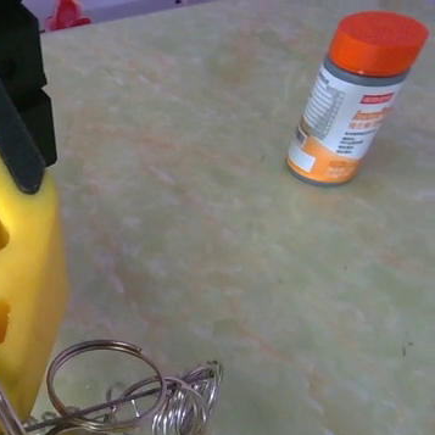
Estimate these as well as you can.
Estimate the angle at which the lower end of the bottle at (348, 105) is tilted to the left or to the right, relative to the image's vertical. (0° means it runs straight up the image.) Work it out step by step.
Ends: lower (311, 183); upper (393, 12)
Result: 26° to the left
